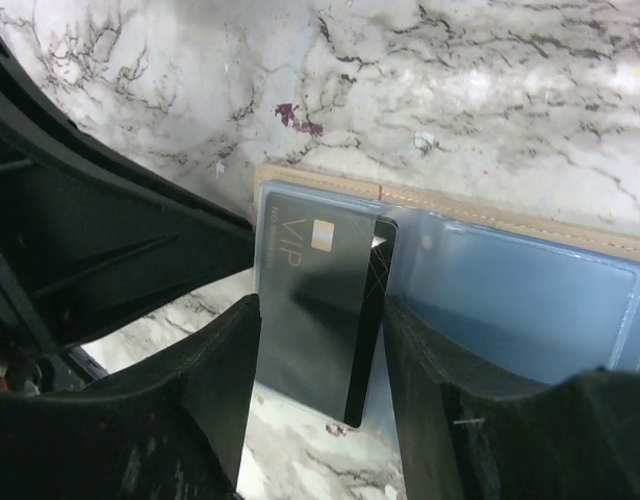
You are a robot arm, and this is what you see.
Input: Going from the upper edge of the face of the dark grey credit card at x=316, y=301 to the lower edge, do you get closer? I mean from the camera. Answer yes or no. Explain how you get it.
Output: Normal (right, down, forward): x=-0.49, y=0.20, z=-0.85
Result: no
